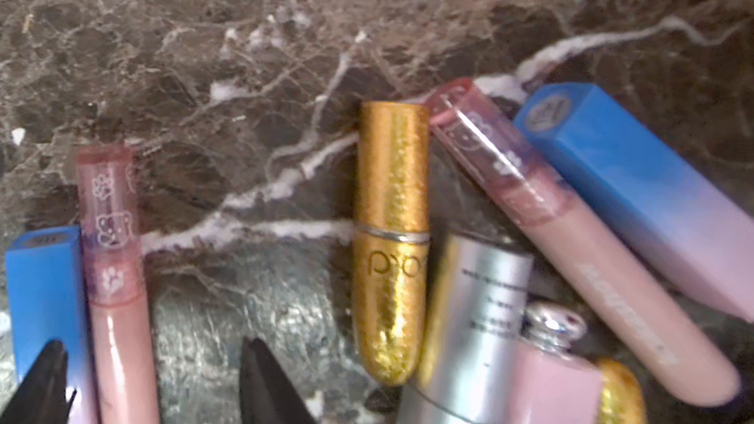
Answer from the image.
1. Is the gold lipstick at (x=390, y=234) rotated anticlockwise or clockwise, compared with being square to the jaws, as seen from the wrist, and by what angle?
3° clockwise
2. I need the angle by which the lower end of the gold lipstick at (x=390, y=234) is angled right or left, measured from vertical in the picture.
2° left
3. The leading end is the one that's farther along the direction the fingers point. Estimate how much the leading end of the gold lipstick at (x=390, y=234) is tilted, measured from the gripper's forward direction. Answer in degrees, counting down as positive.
-61
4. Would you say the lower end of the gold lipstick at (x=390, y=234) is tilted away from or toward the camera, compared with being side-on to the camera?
Away
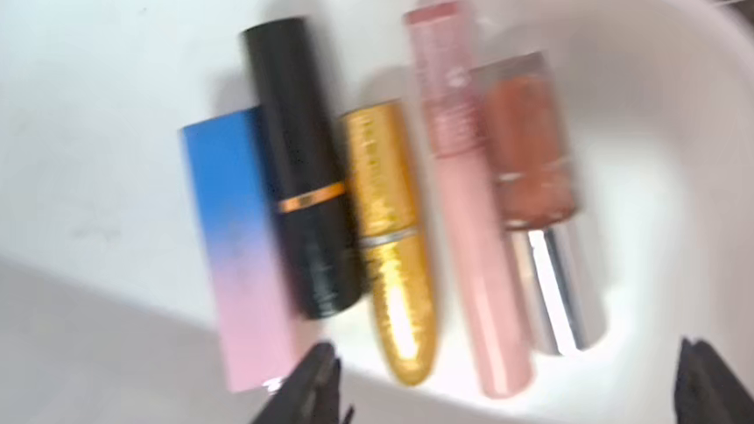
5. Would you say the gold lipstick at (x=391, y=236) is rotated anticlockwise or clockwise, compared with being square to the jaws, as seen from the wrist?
Anticlockwise
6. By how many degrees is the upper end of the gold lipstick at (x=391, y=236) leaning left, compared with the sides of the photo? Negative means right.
9
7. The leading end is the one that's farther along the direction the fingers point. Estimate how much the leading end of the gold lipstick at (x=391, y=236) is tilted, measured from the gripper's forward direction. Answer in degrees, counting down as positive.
-58
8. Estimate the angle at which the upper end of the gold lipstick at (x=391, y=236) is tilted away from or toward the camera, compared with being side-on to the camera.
13° toward
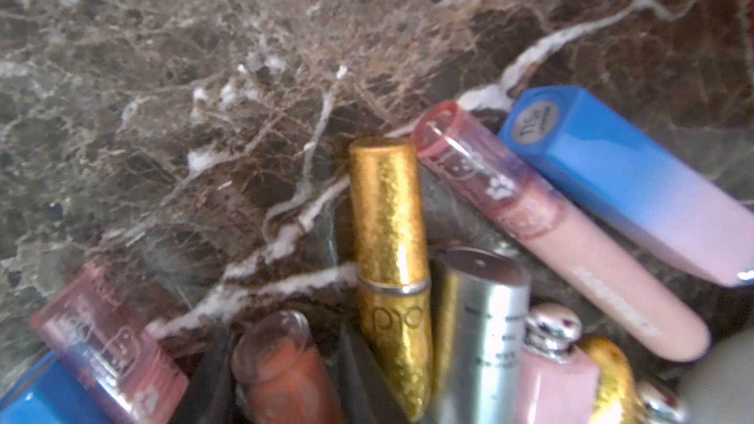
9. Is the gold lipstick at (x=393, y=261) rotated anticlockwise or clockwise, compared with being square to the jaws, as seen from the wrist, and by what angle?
7° anticlockwise
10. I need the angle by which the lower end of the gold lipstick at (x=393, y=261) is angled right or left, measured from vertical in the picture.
5° right
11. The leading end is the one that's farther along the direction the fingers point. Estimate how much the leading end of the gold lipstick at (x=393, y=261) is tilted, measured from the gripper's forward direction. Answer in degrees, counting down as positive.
-68
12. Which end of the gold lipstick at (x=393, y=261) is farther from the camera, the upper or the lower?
Lower
